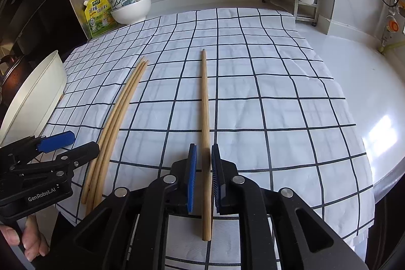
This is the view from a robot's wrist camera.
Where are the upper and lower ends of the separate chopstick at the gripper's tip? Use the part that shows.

203,49 and 207,241

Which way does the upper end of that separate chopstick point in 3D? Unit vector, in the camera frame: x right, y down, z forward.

[-0.01, -0.87, 0.50]

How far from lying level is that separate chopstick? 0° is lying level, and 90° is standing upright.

1°

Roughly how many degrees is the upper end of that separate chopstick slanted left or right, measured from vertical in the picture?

left by 1°

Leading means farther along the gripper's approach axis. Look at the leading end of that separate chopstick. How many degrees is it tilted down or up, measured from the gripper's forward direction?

up by 38°

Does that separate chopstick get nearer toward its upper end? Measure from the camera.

no

